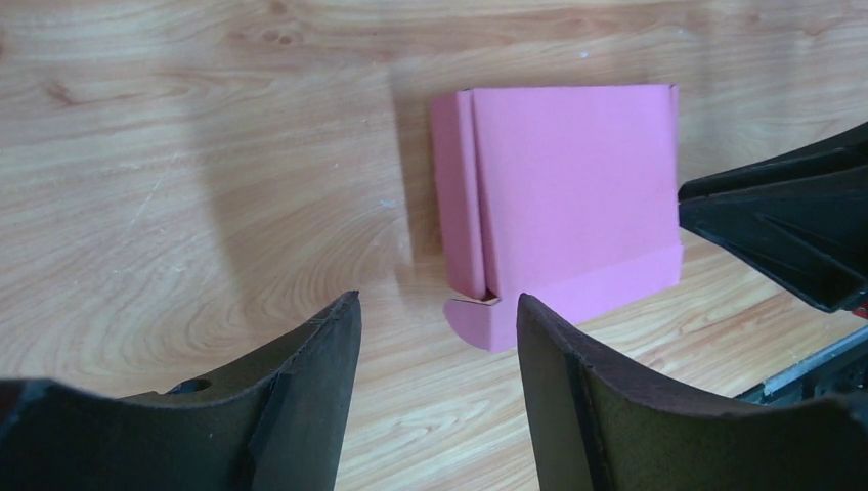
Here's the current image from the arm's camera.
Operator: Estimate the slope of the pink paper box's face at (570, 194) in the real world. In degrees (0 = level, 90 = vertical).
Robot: 8°
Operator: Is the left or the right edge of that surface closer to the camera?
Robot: The left edge
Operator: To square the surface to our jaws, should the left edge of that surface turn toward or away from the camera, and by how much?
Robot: Turn it 26° away from the camera
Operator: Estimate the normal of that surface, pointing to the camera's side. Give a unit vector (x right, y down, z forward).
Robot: x=0.42, y=0.03, z=-0.90
